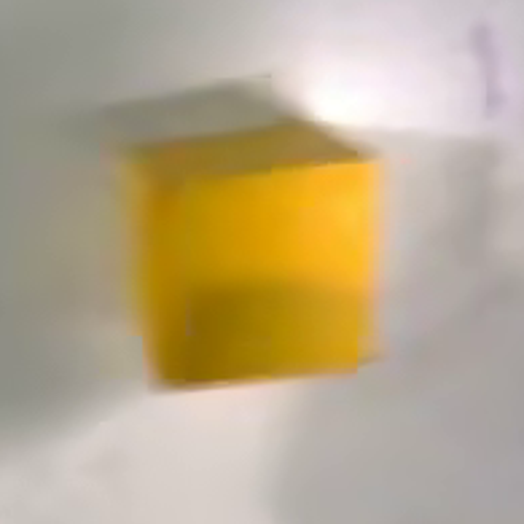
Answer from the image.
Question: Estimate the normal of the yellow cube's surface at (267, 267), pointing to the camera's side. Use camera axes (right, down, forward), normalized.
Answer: (0.22, 0.26, -0.94)

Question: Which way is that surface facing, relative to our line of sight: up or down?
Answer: down

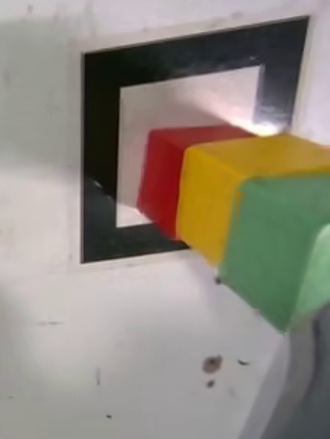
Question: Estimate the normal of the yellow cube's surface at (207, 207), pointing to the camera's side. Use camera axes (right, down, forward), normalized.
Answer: (-0.92, 0.08, -0.39)

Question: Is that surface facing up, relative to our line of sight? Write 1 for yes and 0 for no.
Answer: 0

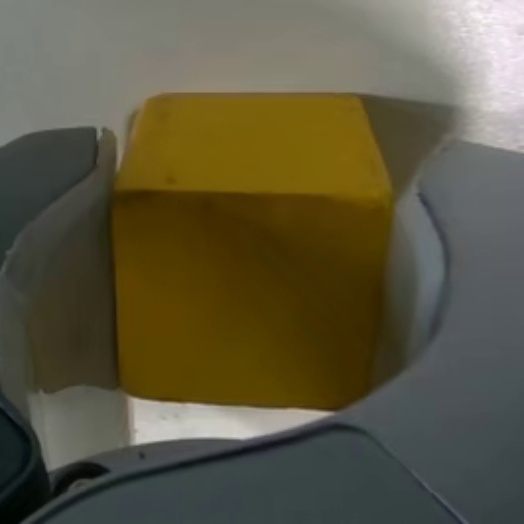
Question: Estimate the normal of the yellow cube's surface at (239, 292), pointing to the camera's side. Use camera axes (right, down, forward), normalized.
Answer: (0.02, 0.43, -0.90)

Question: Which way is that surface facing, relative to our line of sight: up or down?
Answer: down

